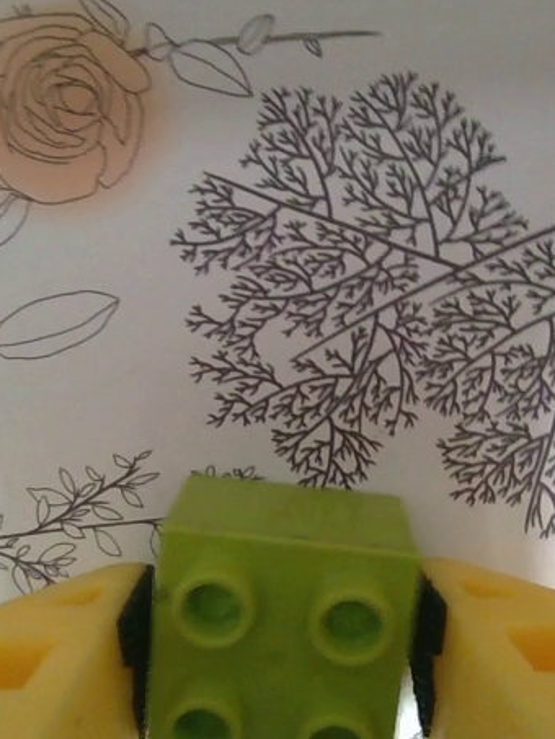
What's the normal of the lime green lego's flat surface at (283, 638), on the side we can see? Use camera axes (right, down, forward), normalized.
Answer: x=-0.05, y=0.13, z=-0.99
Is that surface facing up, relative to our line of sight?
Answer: no
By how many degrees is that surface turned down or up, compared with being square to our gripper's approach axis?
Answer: 19 degrees up
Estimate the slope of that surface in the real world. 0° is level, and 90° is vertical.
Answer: 2 degrees
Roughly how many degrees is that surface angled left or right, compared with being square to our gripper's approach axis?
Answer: 3 degrees left
